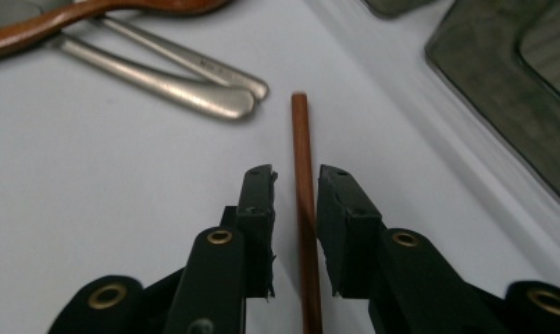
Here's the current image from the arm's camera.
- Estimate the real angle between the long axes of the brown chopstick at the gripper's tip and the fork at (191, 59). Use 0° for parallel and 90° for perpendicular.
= 61°
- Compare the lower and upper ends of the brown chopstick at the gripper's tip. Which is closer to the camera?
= lower
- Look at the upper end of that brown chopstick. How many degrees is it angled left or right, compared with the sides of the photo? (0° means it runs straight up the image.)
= 4° left
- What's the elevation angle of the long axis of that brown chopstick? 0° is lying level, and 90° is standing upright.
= 1°
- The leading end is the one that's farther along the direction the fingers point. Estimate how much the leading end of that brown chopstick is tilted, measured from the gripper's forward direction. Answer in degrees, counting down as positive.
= -49
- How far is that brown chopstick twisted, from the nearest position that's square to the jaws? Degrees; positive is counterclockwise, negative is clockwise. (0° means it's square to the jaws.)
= 1
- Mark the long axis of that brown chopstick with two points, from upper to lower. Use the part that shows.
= (298, 92) and (313, 333)
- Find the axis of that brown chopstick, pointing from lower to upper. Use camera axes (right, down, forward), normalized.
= x=-0.03, y=-0.92, z=0.40
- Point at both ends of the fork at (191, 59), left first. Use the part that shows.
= (102, 19) and (266, 93)
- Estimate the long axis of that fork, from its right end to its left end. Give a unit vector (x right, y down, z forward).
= x=-0.89, y=-0.44, z=0.13
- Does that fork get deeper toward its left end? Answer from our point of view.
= yes
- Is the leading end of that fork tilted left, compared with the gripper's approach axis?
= yes
